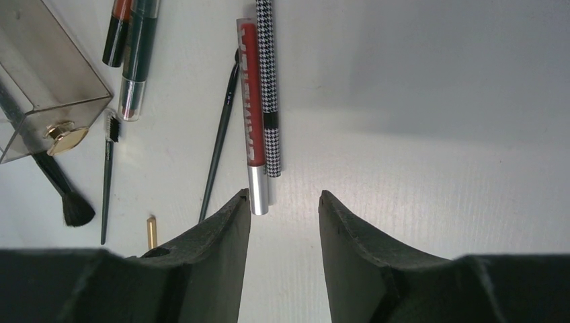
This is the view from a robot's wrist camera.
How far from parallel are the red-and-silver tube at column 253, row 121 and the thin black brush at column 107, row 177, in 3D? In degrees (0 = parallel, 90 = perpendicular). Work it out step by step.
Ends: upper column 245, row 19; lower column 260, row 215
Axis, lower to upper (right, down, forward): x=-0.04, y=-0.94, z=-0.35
Other ends: upper column 113, row 112; lower column 102, row 244
Other axis, lower to upper: x=0.37, y=-0.78, z=-0.51
Result: 27 degrees
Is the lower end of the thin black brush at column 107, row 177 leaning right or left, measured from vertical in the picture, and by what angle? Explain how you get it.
Ends: lower column 102, row 244; upper column 113, row 112
Result: 5 degrees left
